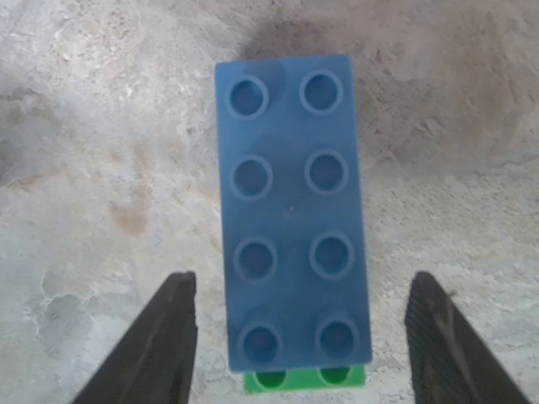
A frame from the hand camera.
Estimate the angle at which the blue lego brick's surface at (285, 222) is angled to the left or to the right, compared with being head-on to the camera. 6 degrees to the left.
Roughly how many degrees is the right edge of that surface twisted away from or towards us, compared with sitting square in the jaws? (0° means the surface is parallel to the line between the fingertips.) 4 degrees towards us.
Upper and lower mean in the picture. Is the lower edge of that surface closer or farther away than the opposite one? Farther away.
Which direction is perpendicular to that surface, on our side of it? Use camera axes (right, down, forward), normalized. x=-0.14, y=0.26, z=-0.96
